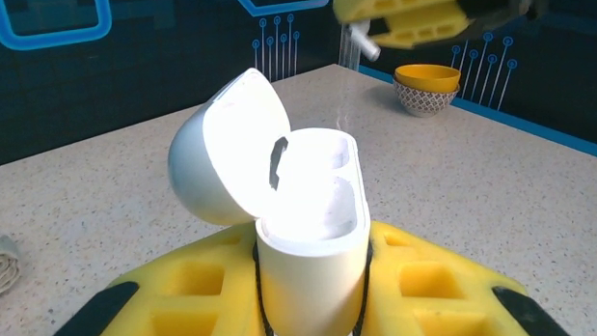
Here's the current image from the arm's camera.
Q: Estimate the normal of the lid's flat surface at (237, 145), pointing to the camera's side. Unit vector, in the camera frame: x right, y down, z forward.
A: [0.87, -0.41, -0.29]
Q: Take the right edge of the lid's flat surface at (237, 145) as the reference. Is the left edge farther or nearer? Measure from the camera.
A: nearer
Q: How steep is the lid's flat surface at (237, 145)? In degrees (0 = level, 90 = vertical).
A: 58 deg
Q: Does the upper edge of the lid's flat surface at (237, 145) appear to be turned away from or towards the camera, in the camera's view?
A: away
